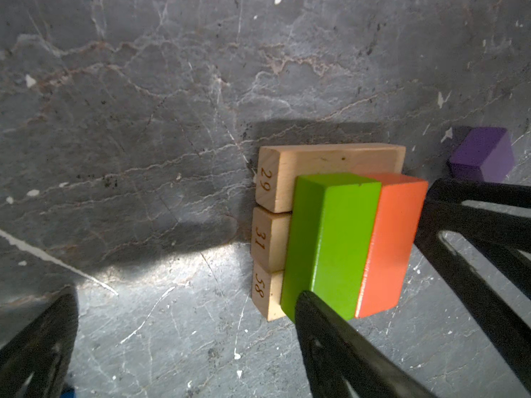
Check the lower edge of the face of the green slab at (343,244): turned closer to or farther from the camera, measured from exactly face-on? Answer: Farther.
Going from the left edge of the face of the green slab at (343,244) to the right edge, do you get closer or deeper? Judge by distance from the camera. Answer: Deeper.
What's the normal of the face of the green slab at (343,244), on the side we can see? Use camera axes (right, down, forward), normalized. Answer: [0.56, 0.30, -0.77]
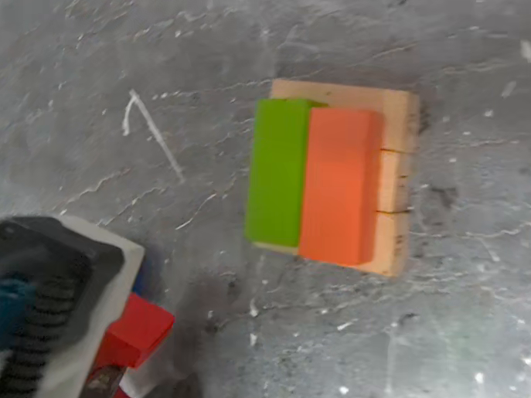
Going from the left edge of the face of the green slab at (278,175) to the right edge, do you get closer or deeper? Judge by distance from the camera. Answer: Closer.
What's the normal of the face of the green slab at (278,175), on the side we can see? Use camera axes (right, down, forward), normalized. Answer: [-0.65, 0.00, -0.76]
